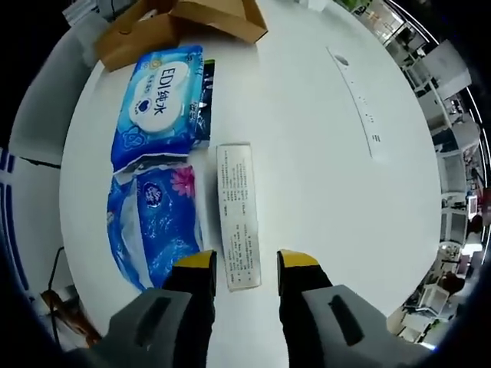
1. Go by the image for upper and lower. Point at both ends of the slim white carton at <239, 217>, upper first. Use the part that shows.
<234, 143> and <245, 290>
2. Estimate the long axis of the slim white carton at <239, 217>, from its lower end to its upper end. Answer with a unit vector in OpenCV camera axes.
x=-0.07, y=-0.99, z=0.13
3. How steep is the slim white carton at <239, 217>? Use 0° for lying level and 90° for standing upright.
0°
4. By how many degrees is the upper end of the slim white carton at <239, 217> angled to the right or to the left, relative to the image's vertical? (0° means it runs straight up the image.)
left by 4°
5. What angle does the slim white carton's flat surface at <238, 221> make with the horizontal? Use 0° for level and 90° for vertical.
3°
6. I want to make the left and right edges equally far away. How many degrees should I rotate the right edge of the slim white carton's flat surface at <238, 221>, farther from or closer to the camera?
turn it closer to the camera by 8°
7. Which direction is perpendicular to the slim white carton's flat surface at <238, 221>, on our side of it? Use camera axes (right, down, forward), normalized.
x=0.18, y=-0.14, z=-0.97
